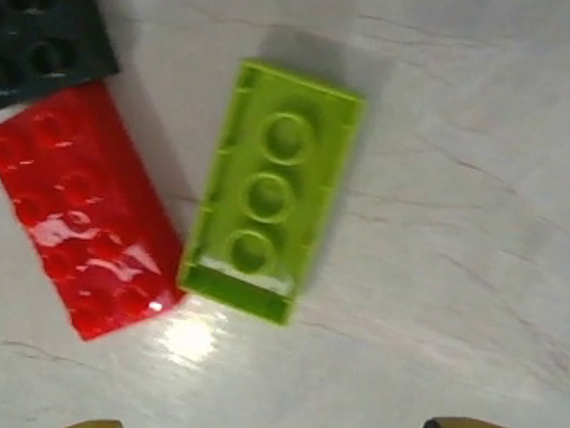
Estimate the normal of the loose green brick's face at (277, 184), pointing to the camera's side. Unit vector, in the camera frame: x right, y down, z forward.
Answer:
[-0.23, 0.24, -0.94]
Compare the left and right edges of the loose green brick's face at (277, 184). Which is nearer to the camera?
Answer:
the right edge
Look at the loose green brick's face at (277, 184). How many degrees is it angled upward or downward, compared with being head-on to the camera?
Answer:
12 degrees downward
